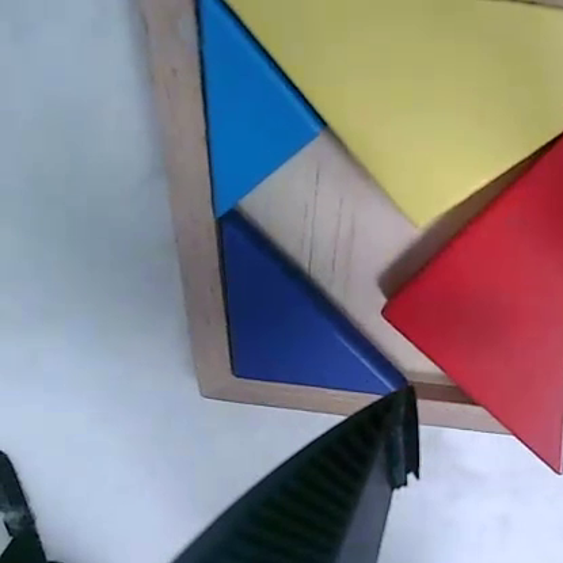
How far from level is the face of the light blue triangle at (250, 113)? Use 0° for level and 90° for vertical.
1°
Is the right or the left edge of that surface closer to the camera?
right
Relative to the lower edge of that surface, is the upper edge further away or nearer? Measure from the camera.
nearer
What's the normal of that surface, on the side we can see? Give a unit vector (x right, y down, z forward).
x=-0.29, y=0.50, z=-0.82
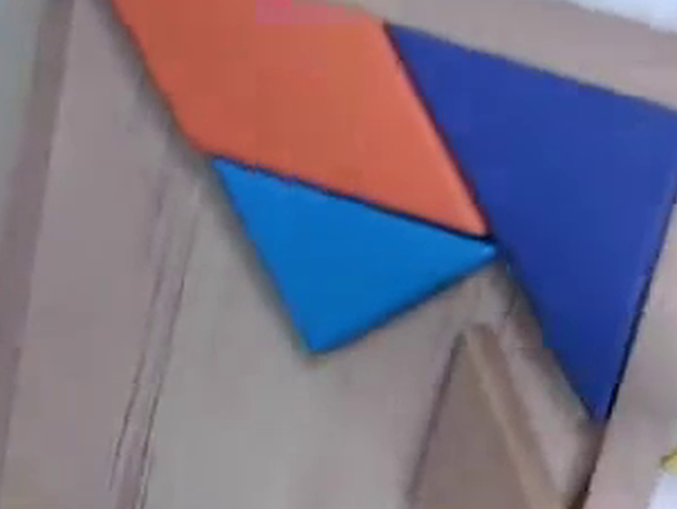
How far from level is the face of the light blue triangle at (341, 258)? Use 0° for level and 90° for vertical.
1°
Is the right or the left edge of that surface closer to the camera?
right
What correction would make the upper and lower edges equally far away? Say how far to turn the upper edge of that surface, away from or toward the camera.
turn it away from the camera by 7°
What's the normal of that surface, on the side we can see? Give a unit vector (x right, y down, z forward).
x=-0.41, y=0.11, z=-0.90
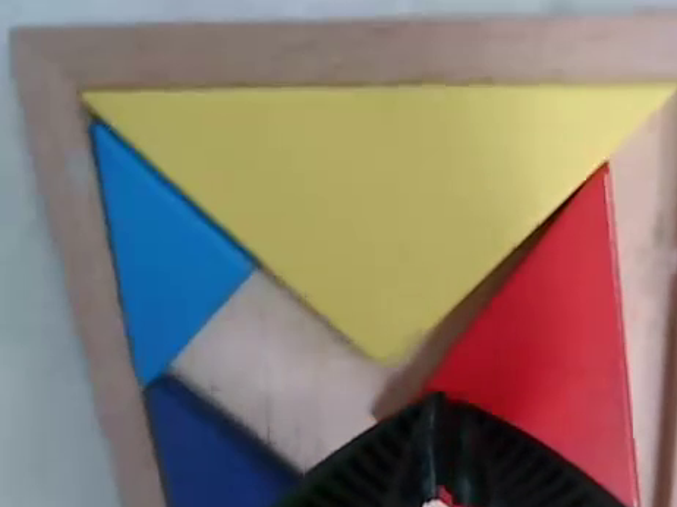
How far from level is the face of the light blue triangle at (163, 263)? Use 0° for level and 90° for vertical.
1°
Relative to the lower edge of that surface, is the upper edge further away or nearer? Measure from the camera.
nearer
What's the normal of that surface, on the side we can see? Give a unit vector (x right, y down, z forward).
x=-0.26, y=0.26, z=-0.93
